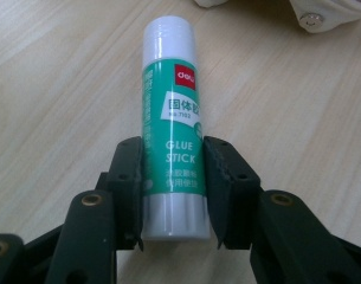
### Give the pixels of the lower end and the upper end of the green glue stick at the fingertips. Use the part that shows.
(176, 239) and (167, 16)

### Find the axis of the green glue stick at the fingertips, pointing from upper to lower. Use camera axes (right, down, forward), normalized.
x=0.05, y=0.93, z=-0.37

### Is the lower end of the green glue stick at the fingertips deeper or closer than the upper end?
closer

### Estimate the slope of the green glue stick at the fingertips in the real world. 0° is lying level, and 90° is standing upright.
1 deg

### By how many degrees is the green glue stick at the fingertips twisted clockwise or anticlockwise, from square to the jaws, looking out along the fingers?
0 deg

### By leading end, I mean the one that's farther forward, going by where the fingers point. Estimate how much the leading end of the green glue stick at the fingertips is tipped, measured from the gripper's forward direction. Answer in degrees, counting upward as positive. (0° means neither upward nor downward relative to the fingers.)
51

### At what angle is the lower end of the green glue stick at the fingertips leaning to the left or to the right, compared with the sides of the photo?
right by 2 deg

